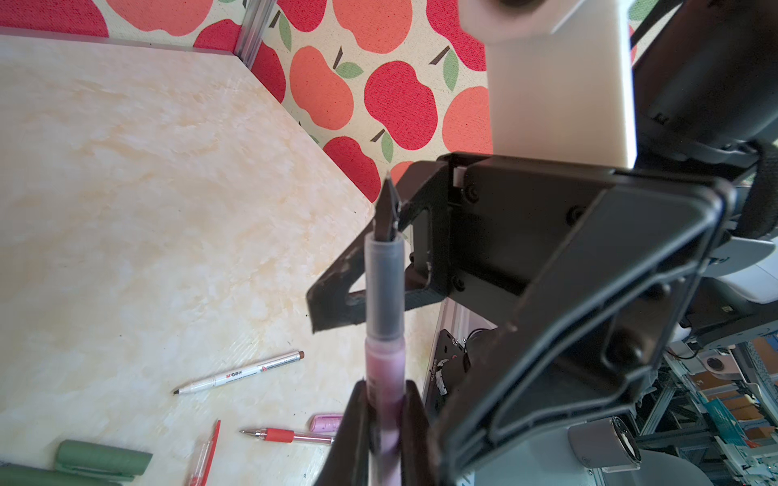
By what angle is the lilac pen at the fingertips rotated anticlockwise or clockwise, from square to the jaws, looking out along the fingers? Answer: anticlockwise by 1 degree
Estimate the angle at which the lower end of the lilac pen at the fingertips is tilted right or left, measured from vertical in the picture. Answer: right by 1 degree
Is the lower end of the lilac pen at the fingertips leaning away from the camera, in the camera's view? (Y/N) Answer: Y
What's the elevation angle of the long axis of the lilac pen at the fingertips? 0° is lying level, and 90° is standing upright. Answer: 41 degrees
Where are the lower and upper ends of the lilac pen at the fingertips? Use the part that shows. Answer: (387, 485) and (383, 176)
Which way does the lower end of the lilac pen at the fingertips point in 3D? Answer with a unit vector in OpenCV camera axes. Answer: x=0.01, y=0.96, z=0.28
